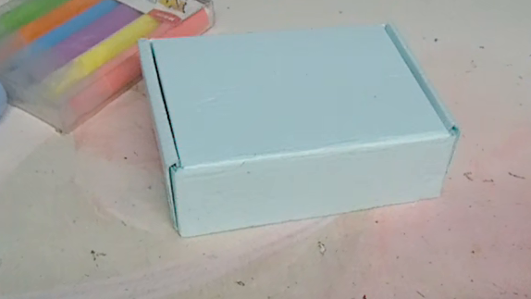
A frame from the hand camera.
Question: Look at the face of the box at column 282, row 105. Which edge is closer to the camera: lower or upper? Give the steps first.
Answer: Normal (right, down, forward): [0.04, -0.76, -0.65]
Result: The lower edge

